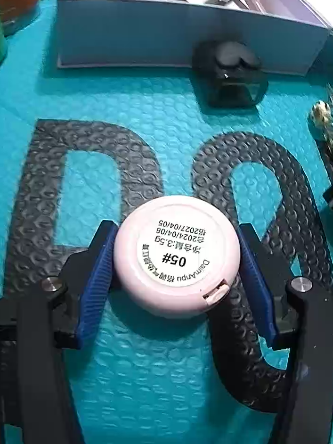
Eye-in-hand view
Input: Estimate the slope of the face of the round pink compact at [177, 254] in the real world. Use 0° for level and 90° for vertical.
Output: 6 deg
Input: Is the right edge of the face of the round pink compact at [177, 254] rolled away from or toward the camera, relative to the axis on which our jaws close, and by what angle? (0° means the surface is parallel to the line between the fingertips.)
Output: 3 deg away from the camera
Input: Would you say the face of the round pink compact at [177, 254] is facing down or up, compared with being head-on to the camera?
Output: up
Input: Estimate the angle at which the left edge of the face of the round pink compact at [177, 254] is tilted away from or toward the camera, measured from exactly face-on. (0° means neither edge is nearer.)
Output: 5 deg toward the camera
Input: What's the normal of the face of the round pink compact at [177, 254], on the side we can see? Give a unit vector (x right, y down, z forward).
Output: x=0.05, y=-0.35, z=-0.93
